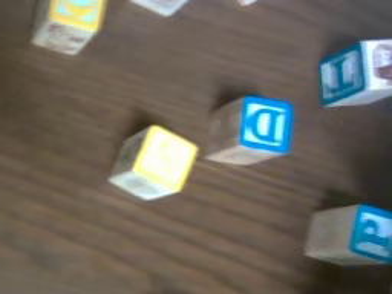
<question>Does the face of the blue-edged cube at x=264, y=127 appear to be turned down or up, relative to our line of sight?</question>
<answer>up</answer>
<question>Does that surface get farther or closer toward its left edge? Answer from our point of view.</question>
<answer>closer</answer>
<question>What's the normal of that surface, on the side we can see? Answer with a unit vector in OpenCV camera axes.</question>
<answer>[0.55, -0.22, -0.80]</answer>
